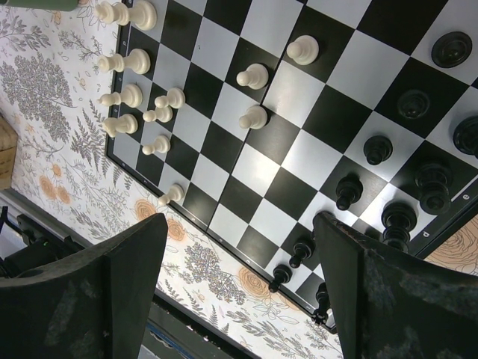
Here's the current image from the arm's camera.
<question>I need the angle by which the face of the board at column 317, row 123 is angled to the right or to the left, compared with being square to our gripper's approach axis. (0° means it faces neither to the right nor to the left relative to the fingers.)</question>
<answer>to the left by 32 degrees</answer>
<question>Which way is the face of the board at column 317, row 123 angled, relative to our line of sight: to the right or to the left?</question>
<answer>to the left</answer>
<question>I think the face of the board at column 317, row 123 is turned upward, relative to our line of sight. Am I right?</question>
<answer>no</answer>
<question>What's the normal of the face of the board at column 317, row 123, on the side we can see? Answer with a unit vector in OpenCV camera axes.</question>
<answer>(-0.50, 0.36, -0.79)</answer>
